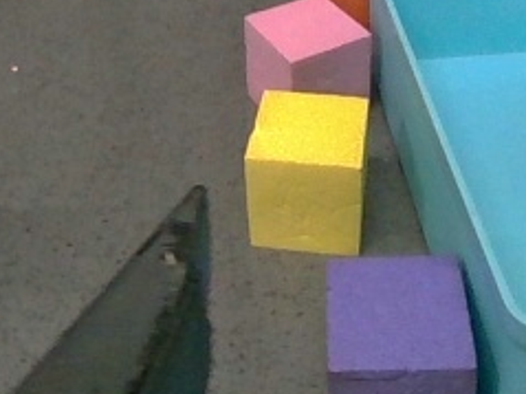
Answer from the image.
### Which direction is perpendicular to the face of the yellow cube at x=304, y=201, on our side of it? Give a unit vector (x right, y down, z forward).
x=-0.18, y=0.68, z=-0.71

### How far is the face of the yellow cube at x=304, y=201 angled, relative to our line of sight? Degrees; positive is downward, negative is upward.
44

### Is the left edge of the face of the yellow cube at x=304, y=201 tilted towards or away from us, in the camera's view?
Away.

